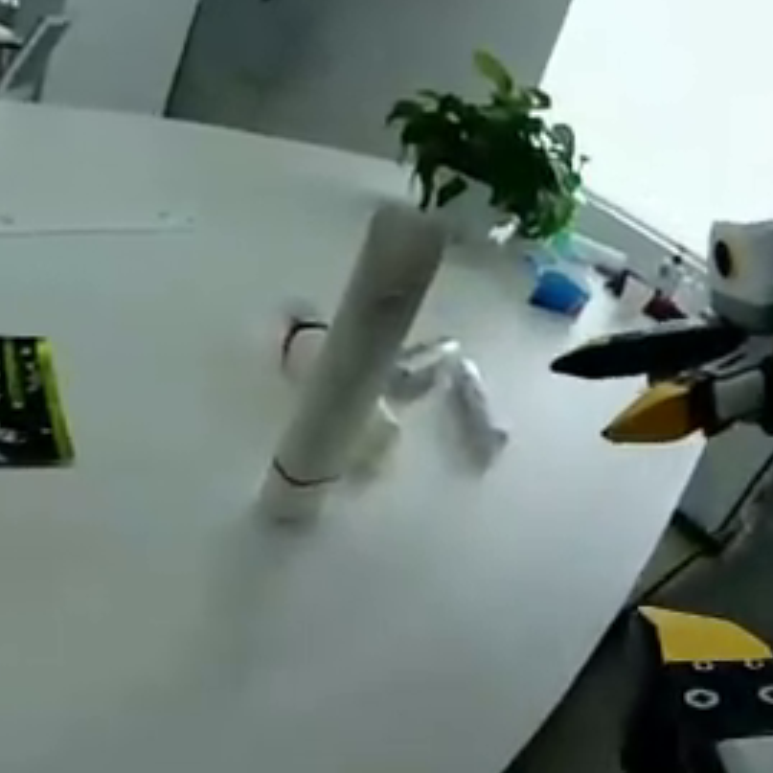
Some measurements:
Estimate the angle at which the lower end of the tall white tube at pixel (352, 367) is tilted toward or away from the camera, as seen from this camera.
26° away

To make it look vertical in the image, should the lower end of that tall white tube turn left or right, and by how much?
turn it 24° right

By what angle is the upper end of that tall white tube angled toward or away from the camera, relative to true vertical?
2° away

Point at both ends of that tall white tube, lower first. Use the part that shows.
(281, 520) and (419, 211)

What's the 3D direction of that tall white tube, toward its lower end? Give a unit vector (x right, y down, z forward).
[-0.40, 0.82, 0.41]

